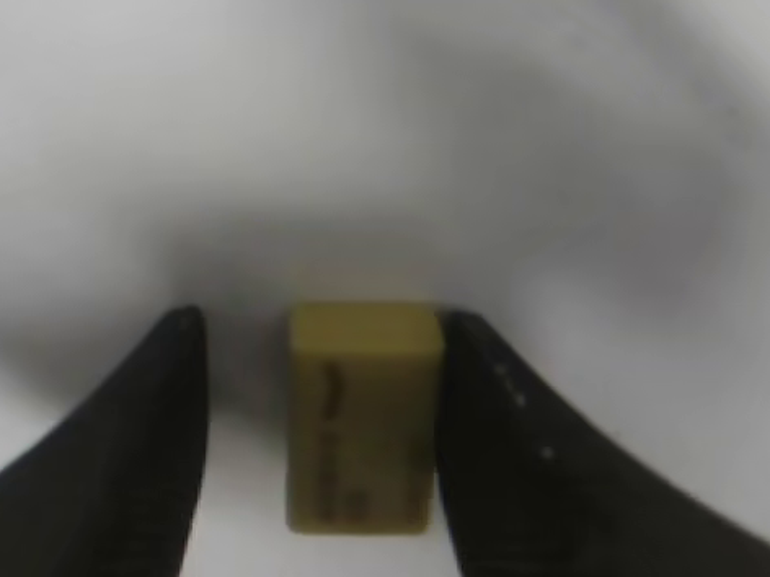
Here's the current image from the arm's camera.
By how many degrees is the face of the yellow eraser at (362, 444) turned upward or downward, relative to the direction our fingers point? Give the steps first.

Normal (right, down, forward): x=0.14, y=0.51, z=-0.85
Fingers: x=-0.08, y=-0.50, z=0.86
Result: 0 deg.

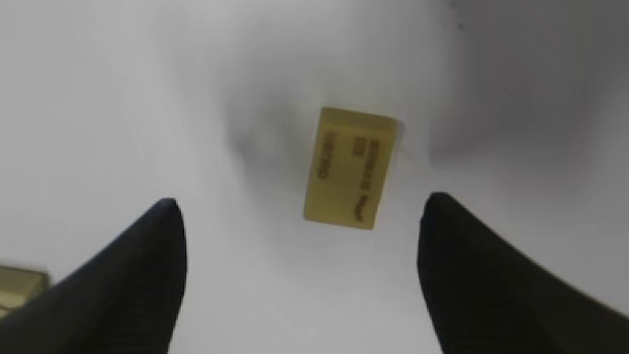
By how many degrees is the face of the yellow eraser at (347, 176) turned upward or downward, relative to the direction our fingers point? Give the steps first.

Normal (right, down, forward): x=-0.07, y=0.44, z=-0.89
Fingers: x=-0.04, y=-0.50, z=0.87
Result: 3 deg upward.

